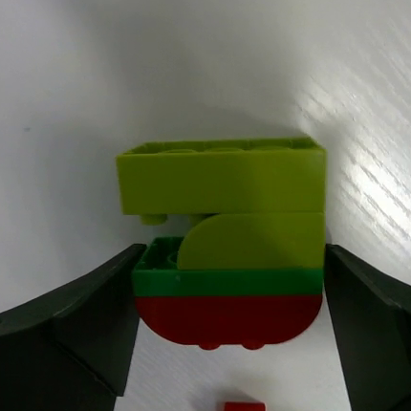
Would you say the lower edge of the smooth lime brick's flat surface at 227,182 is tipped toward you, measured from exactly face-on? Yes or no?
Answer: no
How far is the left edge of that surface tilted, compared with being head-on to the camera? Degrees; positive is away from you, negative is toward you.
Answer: 6
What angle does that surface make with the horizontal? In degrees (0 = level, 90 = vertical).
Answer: 1 deg
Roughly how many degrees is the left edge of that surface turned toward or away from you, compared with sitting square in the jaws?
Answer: away by 4 deg
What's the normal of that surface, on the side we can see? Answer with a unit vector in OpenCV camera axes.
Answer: (-0.15, 0.28, -0.95)
